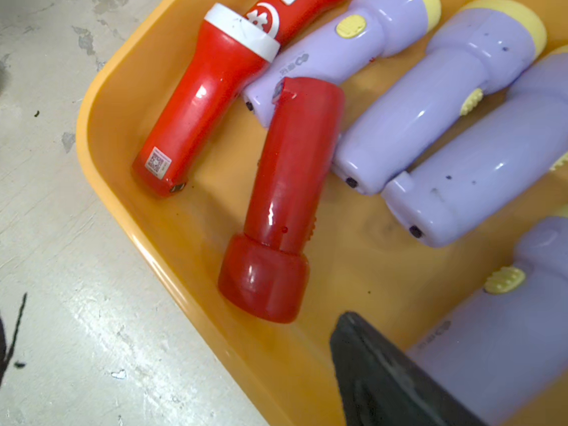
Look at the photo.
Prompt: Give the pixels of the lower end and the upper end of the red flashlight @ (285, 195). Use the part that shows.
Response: (253, 315) and (316, 79)

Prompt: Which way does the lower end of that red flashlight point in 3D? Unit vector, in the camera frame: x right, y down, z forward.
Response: (-0.29, 0.96, 0.04)

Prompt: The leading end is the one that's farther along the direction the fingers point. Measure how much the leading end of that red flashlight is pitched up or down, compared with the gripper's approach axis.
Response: 61° up

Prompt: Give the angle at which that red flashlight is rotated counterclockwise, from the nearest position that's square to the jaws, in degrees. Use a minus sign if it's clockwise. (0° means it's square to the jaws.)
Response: -18

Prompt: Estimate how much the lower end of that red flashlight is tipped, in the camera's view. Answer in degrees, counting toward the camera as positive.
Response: 0

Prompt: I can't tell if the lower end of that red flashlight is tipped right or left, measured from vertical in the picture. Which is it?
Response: left

